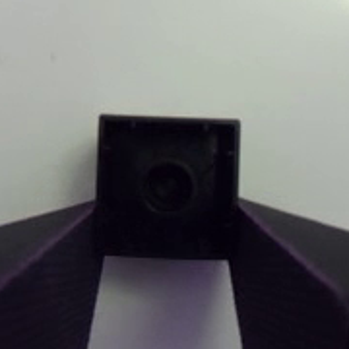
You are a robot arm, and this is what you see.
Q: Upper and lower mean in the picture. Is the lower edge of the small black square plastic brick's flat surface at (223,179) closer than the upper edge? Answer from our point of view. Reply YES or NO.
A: NO
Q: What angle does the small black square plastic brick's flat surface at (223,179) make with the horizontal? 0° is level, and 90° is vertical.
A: 5°.
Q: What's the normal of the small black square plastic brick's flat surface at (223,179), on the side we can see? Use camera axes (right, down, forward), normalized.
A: x=0.02, y=0.13, z=-0.99
